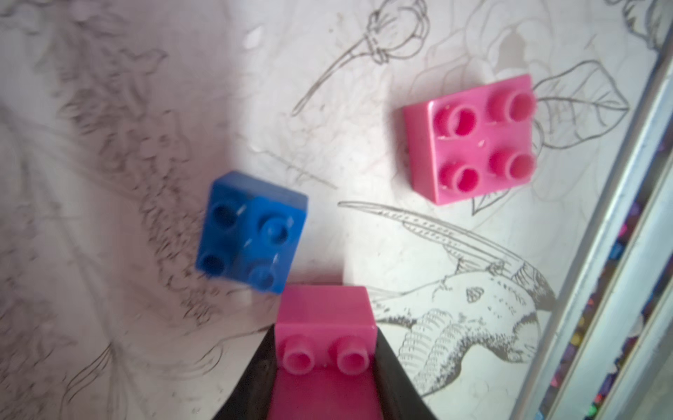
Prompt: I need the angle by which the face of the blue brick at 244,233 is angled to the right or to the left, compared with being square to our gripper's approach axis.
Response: 3° to the right.

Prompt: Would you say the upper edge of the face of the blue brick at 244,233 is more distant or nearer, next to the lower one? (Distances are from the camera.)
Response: Nearer.

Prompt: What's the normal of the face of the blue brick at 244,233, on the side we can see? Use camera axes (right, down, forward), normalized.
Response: [0.10, 0.29, -0.95]

